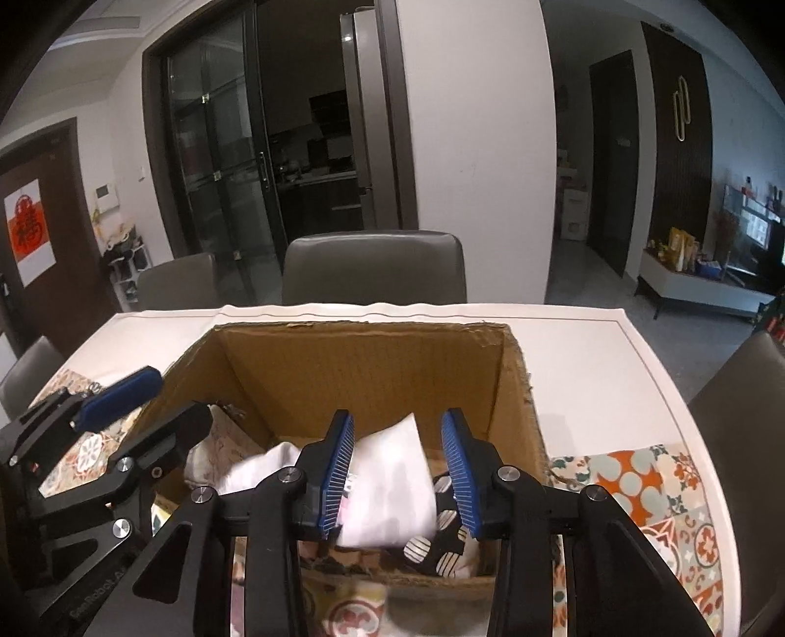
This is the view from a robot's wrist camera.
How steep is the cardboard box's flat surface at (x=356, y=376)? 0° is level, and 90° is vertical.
89°
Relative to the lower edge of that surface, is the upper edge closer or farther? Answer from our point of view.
closer
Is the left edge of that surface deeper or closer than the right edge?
deeper
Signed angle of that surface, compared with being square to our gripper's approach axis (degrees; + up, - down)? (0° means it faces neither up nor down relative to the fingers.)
-20
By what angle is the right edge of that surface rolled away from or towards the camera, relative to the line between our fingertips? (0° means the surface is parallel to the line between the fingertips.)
9° towards the camera
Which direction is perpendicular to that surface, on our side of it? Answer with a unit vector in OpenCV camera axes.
x=-0.17, y=0.51, z=-0.84
